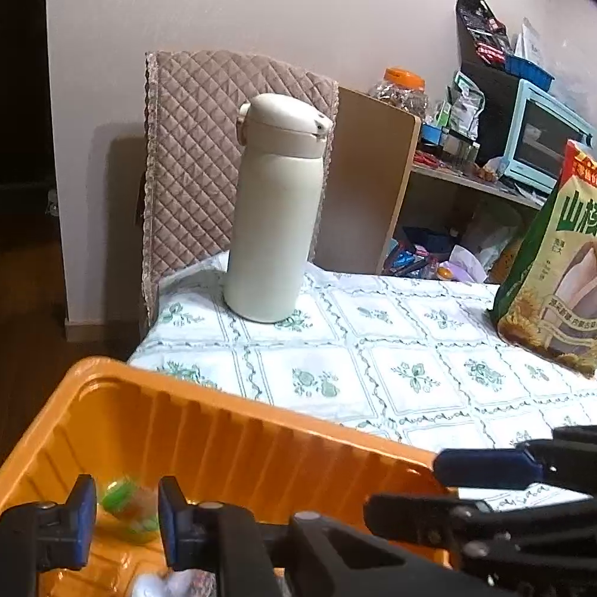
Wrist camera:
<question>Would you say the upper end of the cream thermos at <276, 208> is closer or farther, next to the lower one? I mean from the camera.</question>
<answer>Closer</answer>
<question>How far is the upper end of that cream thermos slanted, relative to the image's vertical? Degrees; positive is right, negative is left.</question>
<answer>8</answer>
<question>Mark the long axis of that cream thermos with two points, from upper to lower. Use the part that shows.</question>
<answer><289, 95> and <258, 322></answer>
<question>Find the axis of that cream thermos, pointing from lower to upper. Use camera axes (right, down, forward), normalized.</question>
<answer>x=0.21, y=-0.84, z=-0.51</answer>
